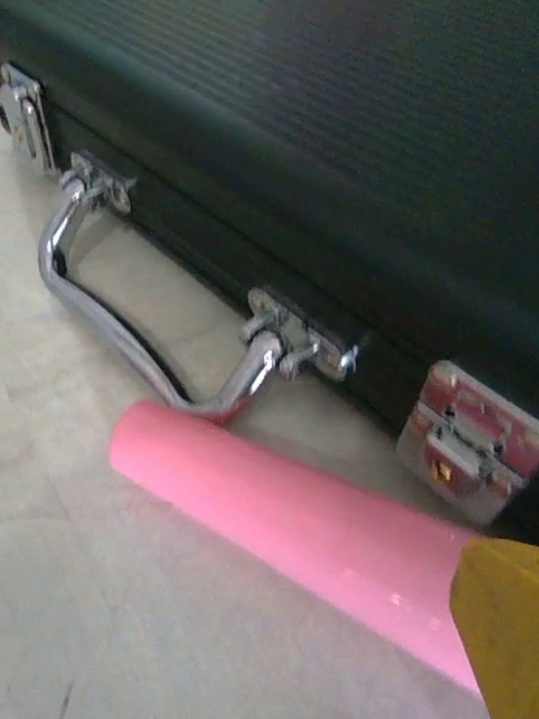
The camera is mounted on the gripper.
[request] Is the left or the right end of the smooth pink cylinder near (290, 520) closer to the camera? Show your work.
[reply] Ends: left (116, 425); right (505, 637)
Axis, right to left (right, down, forward): [-0.86, -0.35, 0.38]
Result: the right end
